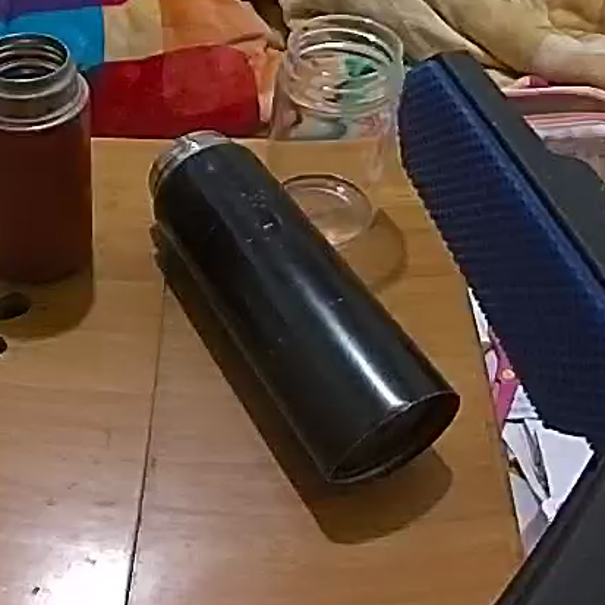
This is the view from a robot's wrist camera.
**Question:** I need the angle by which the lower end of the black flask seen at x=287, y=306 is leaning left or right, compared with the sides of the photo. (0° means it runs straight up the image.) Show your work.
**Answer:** Ends: lower x=402, y=465; upper x=173, y=143
Result: 35° right

